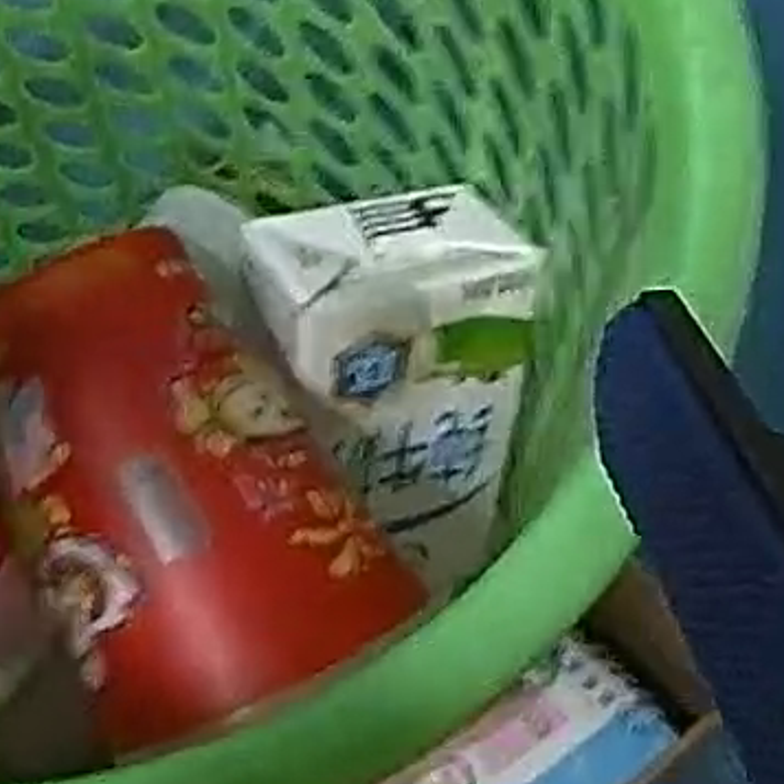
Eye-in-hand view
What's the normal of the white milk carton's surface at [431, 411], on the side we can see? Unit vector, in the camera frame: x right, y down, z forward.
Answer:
x=0.49, y=0.50, z=-0.71
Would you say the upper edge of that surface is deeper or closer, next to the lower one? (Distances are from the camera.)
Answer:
Closer.
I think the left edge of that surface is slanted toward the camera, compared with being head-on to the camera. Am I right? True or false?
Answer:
True.
